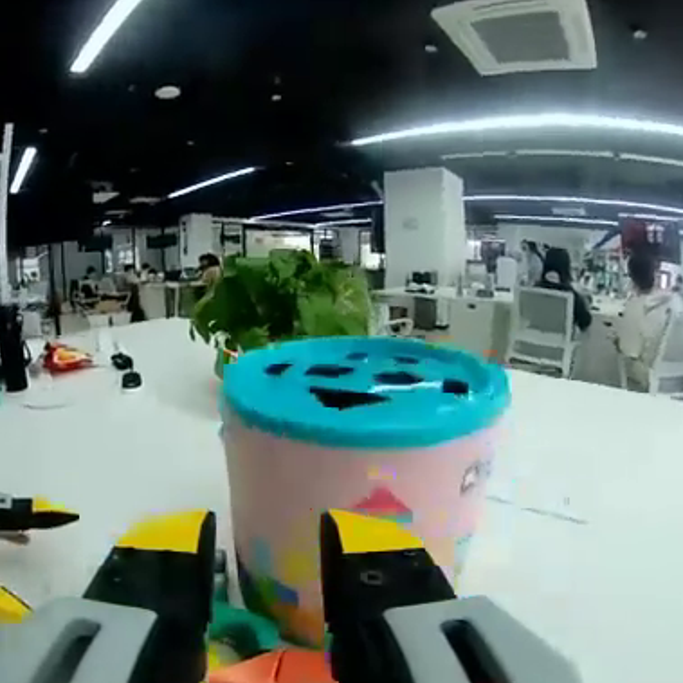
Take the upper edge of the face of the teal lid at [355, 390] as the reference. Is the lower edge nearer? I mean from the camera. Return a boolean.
true
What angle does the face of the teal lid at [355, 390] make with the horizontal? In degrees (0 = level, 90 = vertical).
2 degrees
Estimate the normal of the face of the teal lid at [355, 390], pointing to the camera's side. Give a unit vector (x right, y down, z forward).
x=0.02, y=-0.98, z=-0.17
